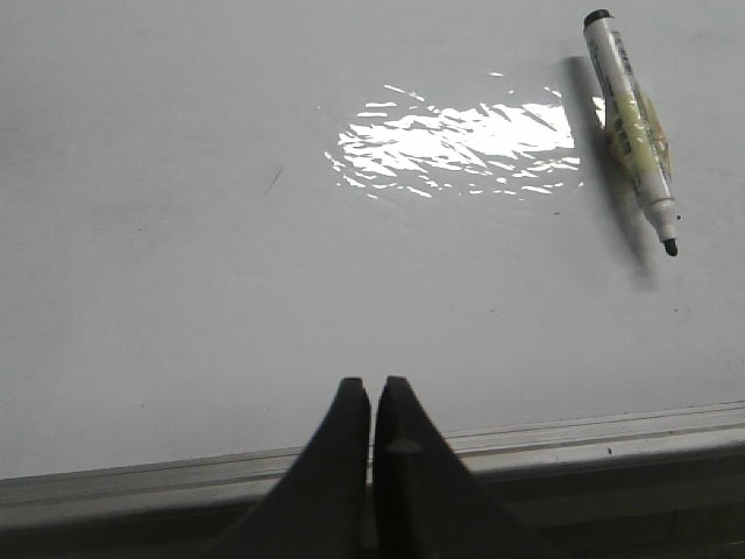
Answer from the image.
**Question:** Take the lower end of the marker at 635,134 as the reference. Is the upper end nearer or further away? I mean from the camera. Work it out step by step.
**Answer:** Ends: upper 594,11; lower 676,255
Axis, lower to upper (right, down, forward): (-0.15, -0.95, 0.28)
Result: further away

